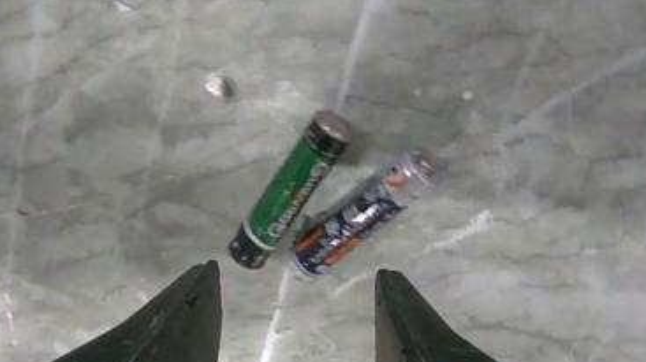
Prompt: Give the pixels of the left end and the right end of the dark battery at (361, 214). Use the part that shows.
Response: (294, 266) and (429, 161)

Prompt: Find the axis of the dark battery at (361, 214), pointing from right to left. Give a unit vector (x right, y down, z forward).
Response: [-0.66, 0.55, 0.51]

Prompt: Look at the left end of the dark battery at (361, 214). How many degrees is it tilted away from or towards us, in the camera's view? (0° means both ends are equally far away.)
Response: Away from us by 30 degrees.

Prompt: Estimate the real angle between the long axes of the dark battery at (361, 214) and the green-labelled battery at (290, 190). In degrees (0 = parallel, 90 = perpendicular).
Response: 13 degrees.

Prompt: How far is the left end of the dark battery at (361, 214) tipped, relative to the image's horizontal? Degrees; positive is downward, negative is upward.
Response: 38

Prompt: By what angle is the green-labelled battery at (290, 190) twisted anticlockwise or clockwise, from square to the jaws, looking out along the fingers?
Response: Clockwise by 31 degrees.

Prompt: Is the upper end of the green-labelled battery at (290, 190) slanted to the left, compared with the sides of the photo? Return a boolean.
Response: False

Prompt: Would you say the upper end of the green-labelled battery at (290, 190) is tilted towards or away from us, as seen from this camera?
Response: Towards us.

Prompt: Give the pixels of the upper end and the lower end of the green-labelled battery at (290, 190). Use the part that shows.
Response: (340, 116) and (239, 264)

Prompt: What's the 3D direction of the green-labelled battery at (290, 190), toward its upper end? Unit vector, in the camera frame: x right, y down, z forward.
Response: [0.50, -0.71, -0.50]

